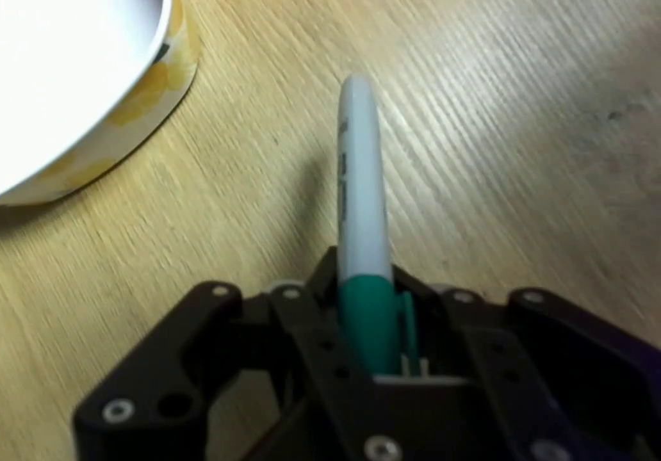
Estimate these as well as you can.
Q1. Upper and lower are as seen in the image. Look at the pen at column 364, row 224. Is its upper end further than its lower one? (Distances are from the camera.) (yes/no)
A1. yes

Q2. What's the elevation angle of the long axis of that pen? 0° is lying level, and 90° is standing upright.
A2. 35 deg

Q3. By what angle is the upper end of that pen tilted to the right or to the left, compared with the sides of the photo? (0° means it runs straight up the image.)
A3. 2 deg to the left

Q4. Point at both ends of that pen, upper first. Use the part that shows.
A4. column 359, row 74 and column 369, row 373

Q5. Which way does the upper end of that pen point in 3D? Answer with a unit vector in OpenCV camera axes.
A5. [0.02, -0.81, 0.59]

